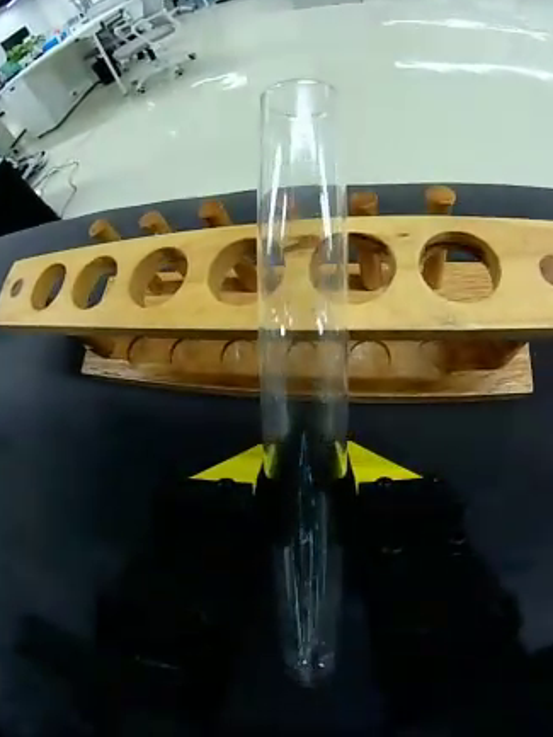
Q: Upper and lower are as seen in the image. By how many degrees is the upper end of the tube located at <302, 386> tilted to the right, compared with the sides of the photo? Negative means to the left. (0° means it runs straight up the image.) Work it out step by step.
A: Ends: upper <300, 80>; lower <313, 685>
Result: -1
